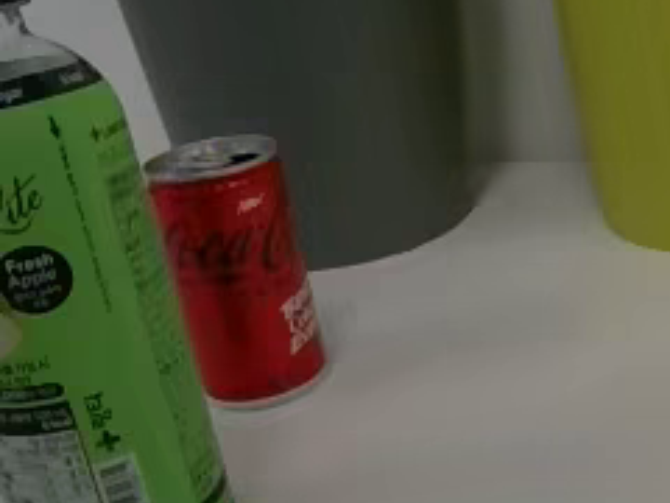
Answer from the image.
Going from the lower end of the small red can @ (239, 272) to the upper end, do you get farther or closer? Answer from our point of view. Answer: Closer.
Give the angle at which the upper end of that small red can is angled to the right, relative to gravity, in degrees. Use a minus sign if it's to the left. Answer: 1
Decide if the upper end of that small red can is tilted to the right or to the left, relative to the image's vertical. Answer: To the left.
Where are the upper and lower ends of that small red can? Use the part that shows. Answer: (207, 139) and (270, 402)
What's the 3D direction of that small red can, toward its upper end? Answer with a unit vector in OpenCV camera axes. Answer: [-0.17, -0.92, -0.35]
